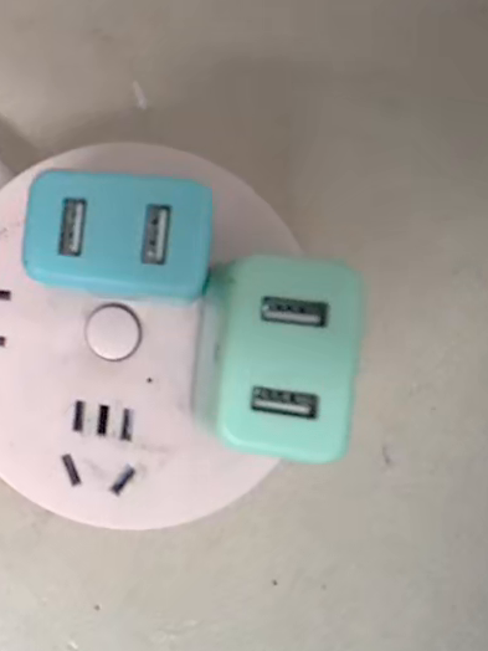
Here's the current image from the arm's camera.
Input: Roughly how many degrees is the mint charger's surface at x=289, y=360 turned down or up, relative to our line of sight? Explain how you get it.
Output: Normal (right, down, forward): x=0.15, y=0.02, z=-0.99
Result: 3 degrees down.
